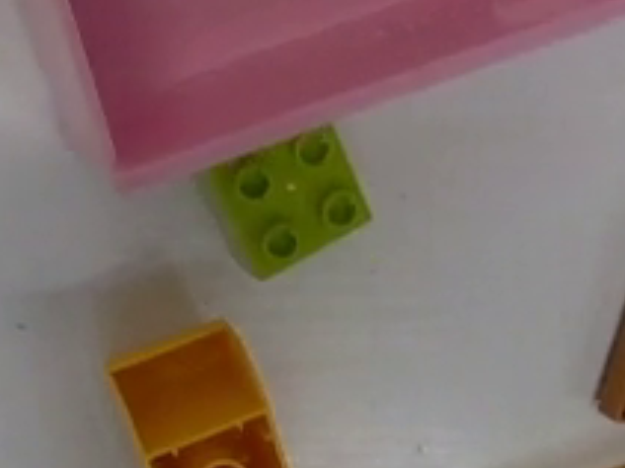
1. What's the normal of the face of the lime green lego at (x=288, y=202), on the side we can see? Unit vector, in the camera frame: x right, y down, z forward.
(0.33, 0.15, -0.93)
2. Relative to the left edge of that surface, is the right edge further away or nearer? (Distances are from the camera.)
further away
